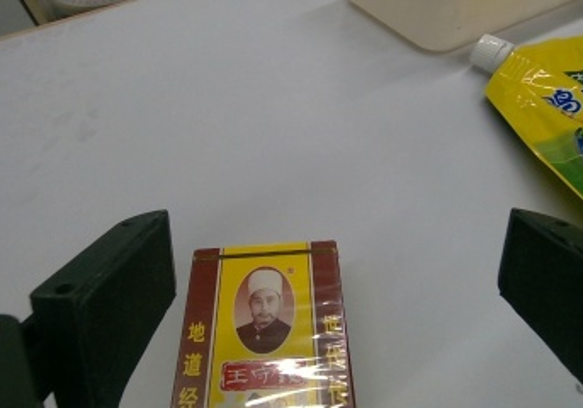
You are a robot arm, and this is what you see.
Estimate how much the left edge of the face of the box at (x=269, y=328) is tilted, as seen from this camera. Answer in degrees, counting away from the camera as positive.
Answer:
7
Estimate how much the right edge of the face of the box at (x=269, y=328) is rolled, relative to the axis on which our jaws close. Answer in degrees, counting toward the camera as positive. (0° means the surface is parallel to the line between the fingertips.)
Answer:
3
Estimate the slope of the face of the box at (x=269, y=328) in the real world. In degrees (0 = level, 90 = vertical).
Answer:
1°
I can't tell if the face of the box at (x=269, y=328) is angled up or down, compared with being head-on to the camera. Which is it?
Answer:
up
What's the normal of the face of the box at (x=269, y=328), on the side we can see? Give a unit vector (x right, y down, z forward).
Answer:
(-0.06, -0.63, -0.78)
